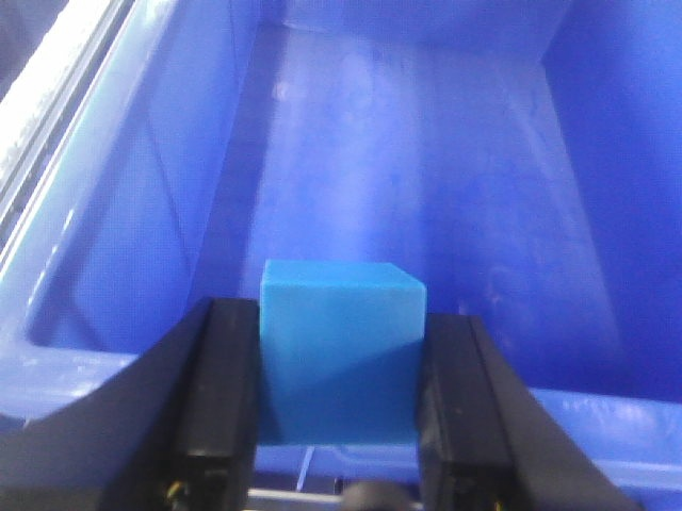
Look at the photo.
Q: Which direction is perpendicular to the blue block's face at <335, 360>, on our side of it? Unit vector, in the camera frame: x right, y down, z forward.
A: [0.06, 0.33, -0.94]
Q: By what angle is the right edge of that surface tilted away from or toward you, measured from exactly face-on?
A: away from me by 3°
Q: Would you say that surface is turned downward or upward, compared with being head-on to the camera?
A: downward
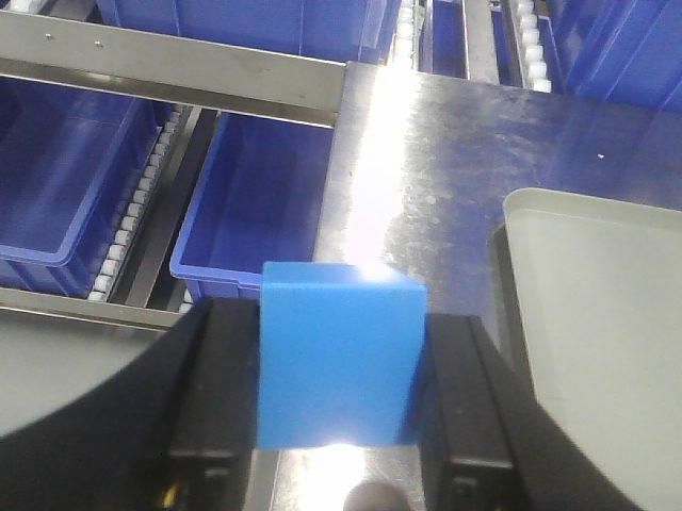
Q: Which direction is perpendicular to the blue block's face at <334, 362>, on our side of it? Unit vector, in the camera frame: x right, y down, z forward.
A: [0.13, 0.20, -0.97]
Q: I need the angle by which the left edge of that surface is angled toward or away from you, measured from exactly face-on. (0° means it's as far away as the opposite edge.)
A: toward me by 7°
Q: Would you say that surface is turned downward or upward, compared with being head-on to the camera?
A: downward
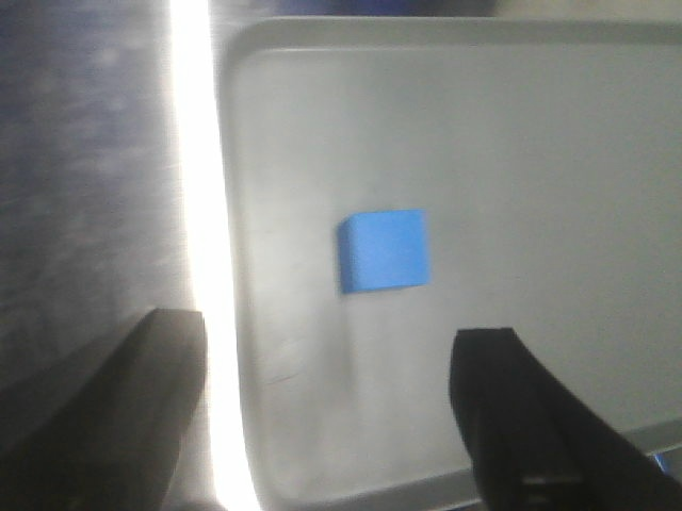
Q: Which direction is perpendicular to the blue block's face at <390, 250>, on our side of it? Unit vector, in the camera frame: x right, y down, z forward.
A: [0.17, -0.14, -0.98]
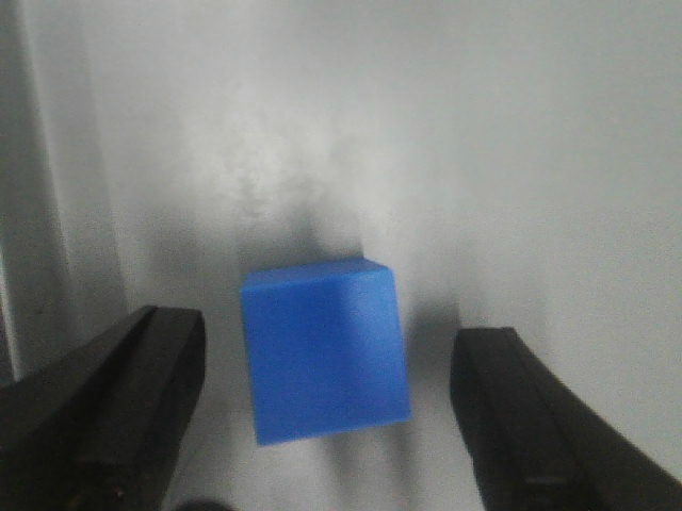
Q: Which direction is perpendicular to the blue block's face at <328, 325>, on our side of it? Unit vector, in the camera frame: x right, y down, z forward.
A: [0.18, 0.06, -0.98]
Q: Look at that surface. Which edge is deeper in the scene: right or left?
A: the right edge
